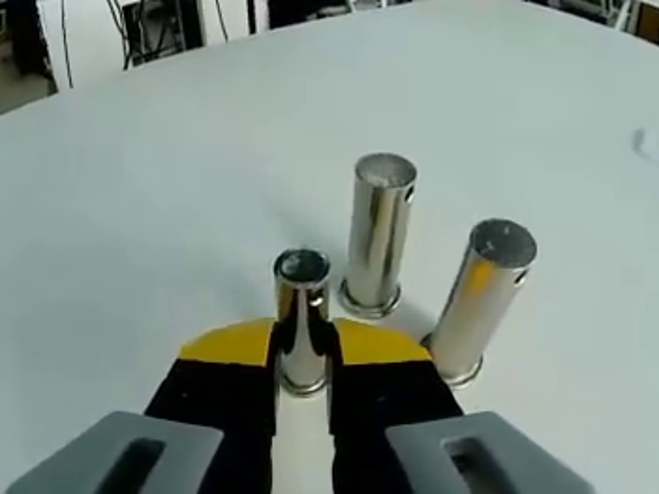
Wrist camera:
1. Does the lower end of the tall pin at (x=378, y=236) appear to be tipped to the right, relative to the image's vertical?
nope
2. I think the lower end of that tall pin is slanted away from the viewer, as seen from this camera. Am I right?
yep
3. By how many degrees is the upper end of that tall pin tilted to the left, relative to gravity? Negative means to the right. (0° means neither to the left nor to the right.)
0
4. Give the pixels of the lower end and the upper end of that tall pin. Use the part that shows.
(x=363, y=318) and (x=389, y=152)
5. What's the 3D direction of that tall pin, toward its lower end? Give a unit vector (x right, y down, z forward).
x=-0.03, y=0.72, z=0.70
